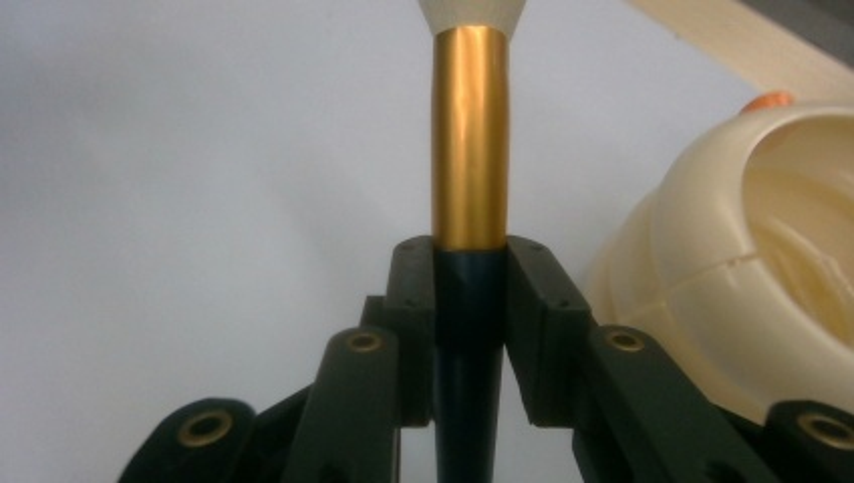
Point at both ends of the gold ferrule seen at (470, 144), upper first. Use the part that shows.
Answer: (473, 26) and (468, 250)
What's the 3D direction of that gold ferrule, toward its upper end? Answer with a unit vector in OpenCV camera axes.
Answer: [0.01, -0.99, -0.13]
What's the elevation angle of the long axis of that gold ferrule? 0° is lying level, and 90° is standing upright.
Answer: 33°.
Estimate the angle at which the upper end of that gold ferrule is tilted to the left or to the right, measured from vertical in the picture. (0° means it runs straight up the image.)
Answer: To the right by 1°.
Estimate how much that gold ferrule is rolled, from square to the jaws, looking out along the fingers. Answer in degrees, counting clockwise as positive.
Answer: 0
